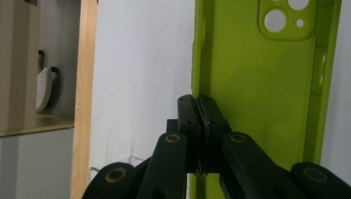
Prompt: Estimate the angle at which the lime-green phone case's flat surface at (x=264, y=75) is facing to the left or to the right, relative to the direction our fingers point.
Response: left by 6 deg

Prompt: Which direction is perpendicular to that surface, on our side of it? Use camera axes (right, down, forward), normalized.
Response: x=-0.11, y=0.12, z=-0.99

